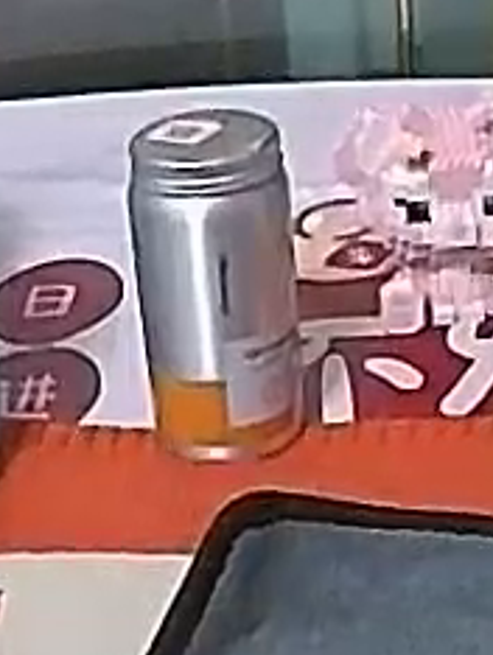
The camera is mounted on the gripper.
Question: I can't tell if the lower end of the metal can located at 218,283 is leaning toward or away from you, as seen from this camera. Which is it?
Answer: Away from me.

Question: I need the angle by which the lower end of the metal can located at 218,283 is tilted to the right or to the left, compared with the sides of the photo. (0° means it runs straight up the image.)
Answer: To the right by 8°.

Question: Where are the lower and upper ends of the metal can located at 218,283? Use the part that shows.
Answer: 242,458 and 195,108

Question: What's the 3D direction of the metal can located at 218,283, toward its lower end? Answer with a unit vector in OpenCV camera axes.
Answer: x=0.12, y=0.91, z=0.39

